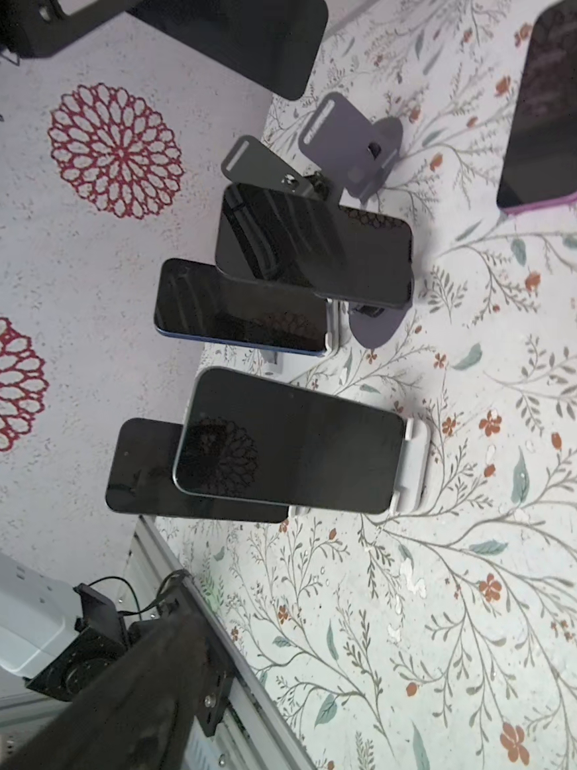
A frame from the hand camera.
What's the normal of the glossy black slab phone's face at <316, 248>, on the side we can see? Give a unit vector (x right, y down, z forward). [0.06, -0.20, -0.98]
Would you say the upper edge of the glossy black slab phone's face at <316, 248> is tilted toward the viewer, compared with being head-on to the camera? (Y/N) N
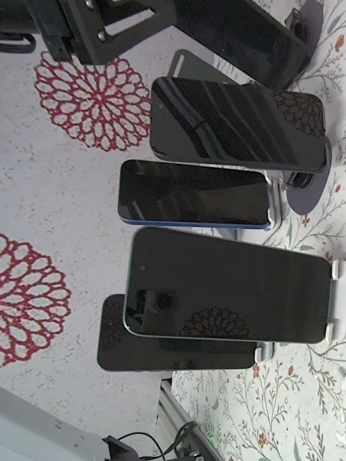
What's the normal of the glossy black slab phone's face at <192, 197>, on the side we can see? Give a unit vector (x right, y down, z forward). [-0.09, -0.48, -0.87]
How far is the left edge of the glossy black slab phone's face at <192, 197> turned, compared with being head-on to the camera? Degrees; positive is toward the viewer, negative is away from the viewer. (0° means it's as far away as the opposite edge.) -2
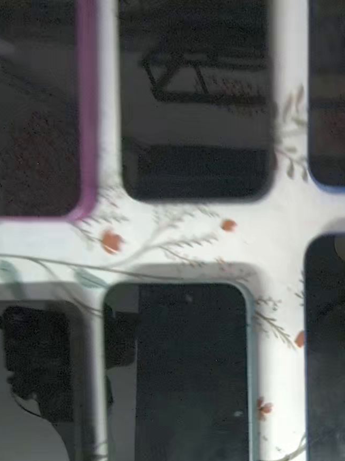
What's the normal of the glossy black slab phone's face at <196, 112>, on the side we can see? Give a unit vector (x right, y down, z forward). [-0.53, -0.11, -0.84]
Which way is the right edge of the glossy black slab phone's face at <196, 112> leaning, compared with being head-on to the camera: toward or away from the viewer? toward
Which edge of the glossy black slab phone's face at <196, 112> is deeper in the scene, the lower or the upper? upper
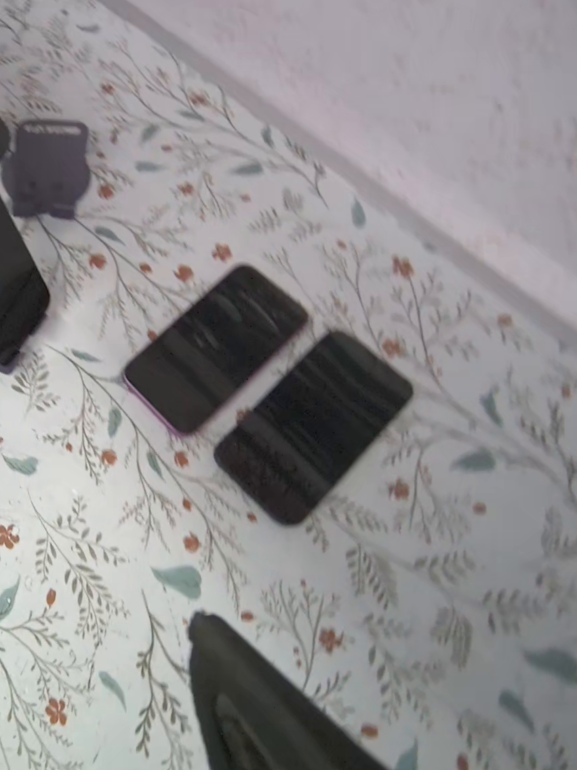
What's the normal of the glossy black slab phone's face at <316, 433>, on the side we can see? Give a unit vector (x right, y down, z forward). [0.42, -0.37, -0.83]
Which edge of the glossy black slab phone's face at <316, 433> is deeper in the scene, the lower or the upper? upper
